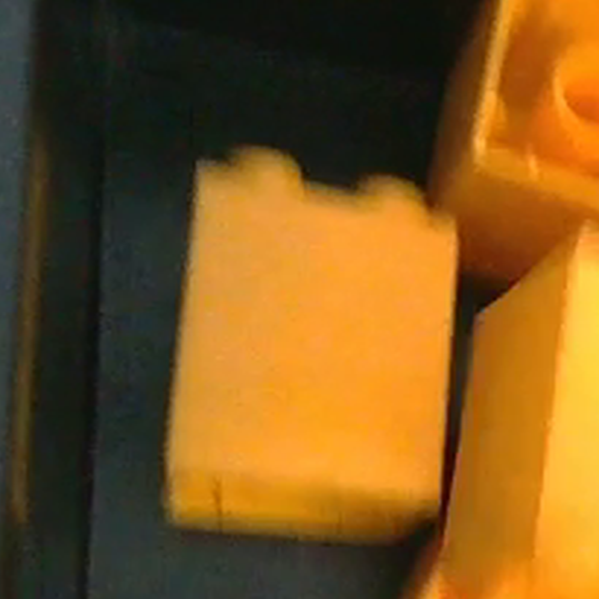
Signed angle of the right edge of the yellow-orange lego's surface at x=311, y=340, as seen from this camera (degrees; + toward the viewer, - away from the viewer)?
-7
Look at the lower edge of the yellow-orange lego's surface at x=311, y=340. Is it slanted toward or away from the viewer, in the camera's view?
toward the viewer
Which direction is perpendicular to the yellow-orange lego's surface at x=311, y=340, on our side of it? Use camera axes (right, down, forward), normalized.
x=0.11, y=-0.28, z=-0.95
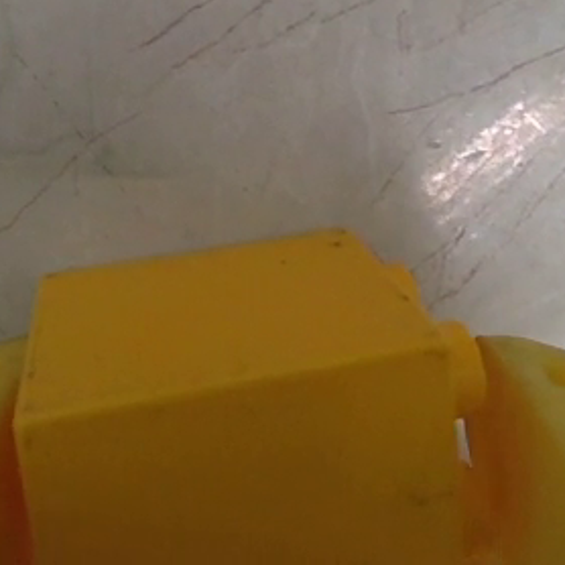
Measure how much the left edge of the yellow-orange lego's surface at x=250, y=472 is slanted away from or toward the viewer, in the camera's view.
toward the viewer by 9 degrees
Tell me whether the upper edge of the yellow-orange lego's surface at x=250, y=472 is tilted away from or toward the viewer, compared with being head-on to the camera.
toward the viewer
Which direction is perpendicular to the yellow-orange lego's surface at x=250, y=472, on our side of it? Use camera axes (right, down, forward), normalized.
x=0.16, y=0.33, z=-0.93
